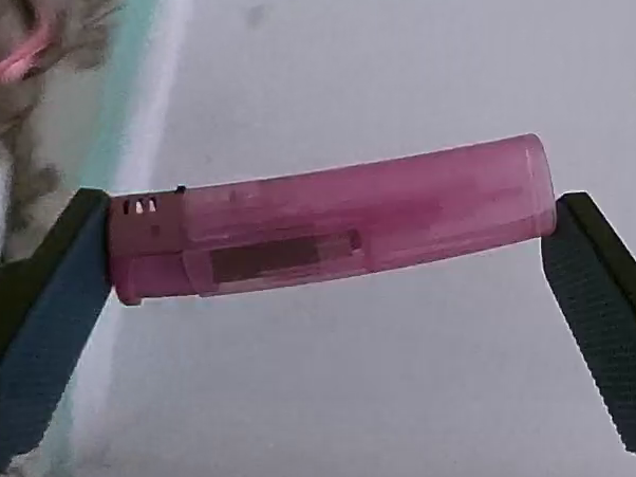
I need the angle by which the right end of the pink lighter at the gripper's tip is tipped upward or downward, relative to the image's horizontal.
10° upward
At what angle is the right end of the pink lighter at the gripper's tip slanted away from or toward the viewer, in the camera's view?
5° away from the viewer
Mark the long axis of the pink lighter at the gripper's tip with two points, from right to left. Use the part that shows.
(551,179) and (108,256)
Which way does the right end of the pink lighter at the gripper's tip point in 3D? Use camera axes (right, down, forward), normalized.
[0.98, -0.17, 0.06]
